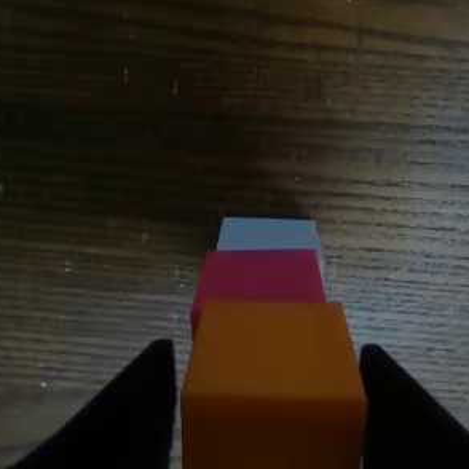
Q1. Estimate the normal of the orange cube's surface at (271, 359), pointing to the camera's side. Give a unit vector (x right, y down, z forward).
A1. [0.03, -0.87, -0.50]

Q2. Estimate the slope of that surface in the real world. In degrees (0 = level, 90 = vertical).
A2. 82 degrees

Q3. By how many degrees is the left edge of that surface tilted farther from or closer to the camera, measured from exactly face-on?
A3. 5 degrees closer

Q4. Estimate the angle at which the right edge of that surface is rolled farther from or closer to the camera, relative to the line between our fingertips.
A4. 1 degree farther

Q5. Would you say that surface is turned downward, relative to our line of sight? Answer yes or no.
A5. no

